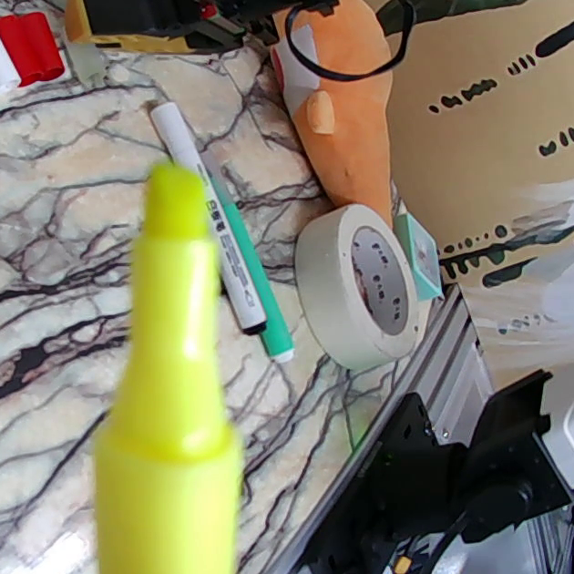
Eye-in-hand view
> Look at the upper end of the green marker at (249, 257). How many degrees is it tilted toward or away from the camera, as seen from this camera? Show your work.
Ends: upper (207, 154); lower (289, 361)
Axis, lower to upper (right, down, forward): x=-0.36, y=-0.93, z=0.01
Result: Away by 5°.
